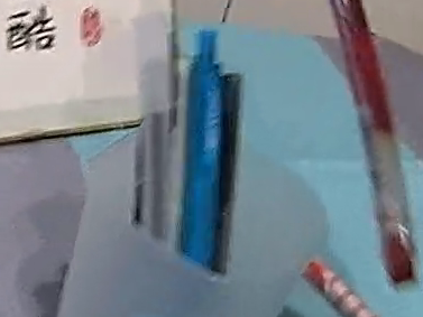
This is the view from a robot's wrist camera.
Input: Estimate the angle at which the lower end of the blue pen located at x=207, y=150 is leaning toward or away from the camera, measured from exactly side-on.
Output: away from the camera by 8°
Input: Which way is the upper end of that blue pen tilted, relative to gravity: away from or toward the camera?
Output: away from the camera
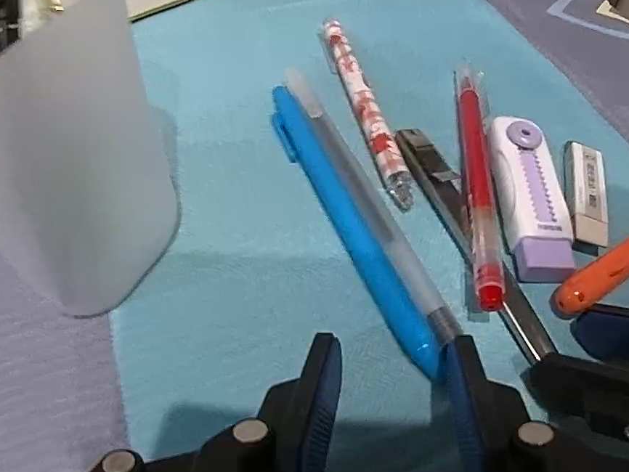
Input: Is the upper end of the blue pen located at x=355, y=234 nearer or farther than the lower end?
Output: farther
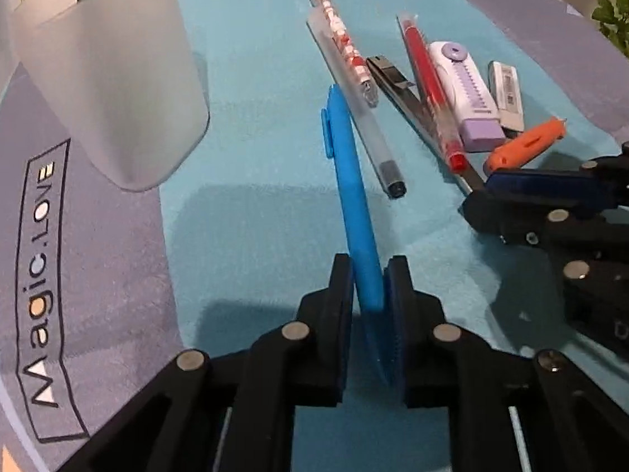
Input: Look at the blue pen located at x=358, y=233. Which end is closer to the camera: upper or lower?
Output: the lower end
